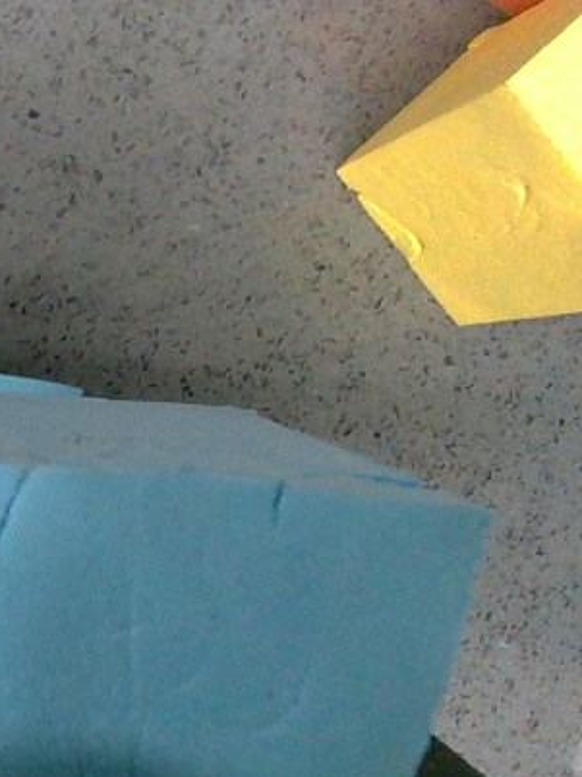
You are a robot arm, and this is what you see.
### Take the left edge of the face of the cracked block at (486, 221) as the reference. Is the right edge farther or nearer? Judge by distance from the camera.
nearer

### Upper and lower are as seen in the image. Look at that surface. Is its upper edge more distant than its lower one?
no

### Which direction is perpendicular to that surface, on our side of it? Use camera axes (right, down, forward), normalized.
[-0.71, 0.65, -0.29]

